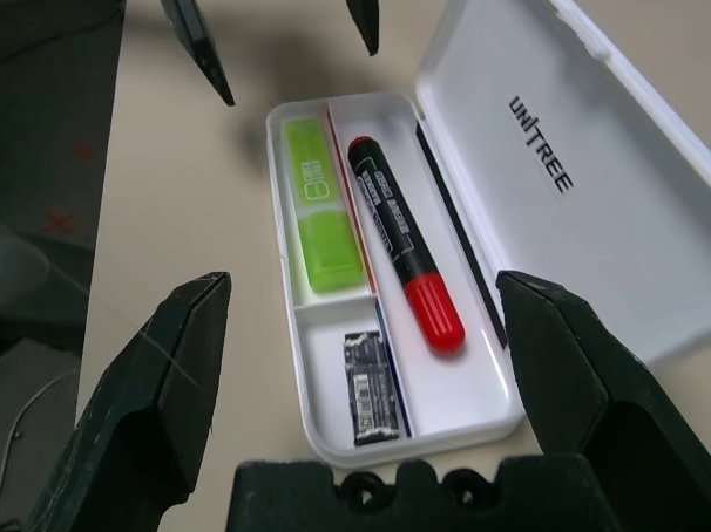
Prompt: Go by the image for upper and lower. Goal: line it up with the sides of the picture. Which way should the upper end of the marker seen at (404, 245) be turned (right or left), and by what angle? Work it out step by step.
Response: Ends: upper (356, 138); lower (452, 353)
Result: turn it right by 24°

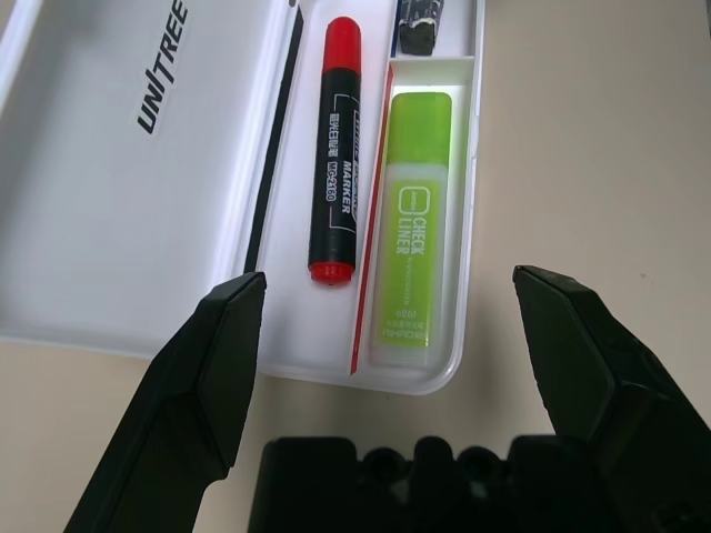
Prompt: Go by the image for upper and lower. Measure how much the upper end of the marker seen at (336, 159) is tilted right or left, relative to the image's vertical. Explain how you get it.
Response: Ends: upper (343, 17); lower (331, 284)
Result: right by 3°

